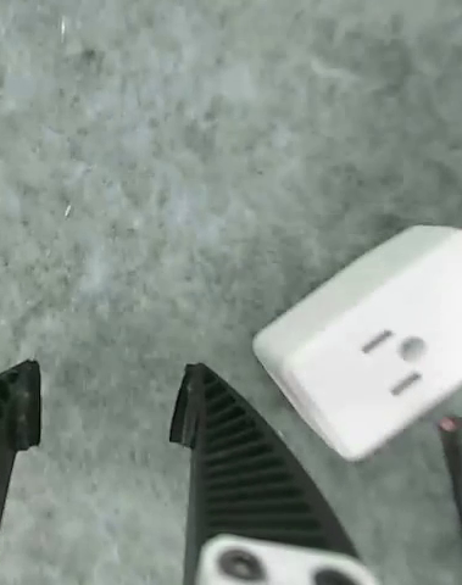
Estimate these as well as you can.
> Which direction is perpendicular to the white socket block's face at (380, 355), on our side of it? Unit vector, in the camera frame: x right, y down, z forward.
(0.30, 0.16, -0.94)
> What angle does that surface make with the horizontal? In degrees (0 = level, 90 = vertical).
1 deg
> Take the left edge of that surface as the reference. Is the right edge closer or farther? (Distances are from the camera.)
Farther
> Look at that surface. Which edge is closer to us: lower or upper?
The upper edge
